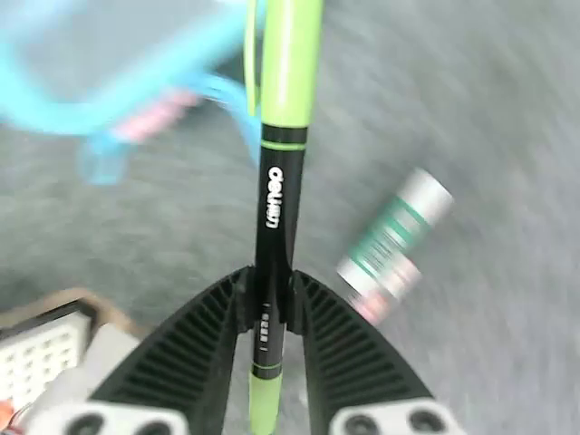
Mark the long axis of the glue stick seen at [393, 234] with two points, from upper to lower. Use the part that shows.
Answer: [440, 182] and [349, 284]
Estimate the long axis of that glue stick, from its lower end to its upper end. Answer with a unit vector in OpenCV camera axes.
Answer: (0.64, -0.76, -0.12)
